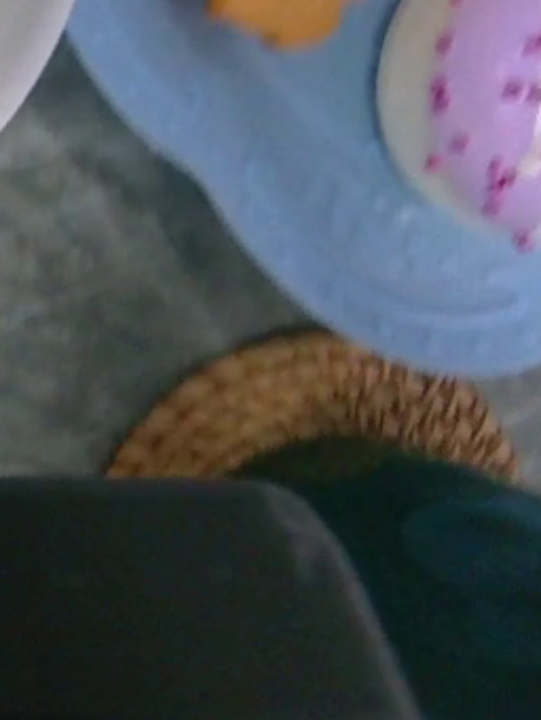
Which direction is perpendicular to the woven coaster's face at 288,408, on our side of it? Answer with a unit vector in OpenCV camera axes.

x=0.58, y=0.22, z=-0.79

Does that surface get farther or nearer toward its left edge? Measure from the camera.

Nearer

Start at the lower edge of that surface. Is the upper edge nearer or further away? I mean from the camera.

Nearer

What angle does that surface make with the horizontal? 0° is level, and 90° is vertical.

4 degrees

